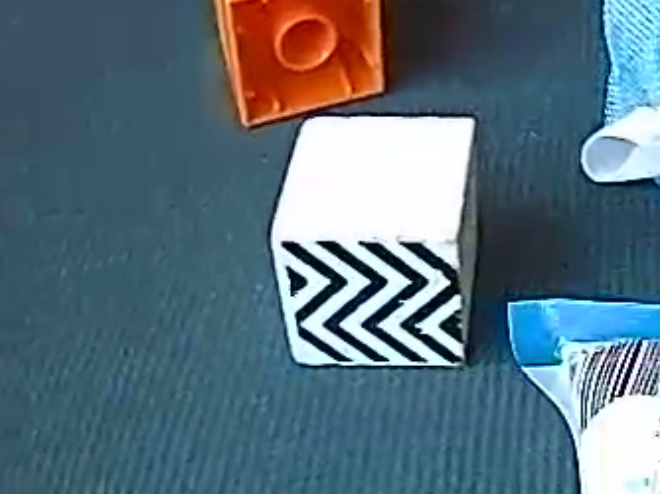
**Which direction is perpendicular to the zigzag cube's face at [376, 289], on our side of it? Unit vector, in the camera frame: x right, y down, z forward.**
[-0.15, 0.68, -0.72]

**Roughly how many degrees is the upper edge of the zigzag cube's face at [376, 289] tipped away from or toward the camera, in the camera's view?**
Toward the camera by 45°.

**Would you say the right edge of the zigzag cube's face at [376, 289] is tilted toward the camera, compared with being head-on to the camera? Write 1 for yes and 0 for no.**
1

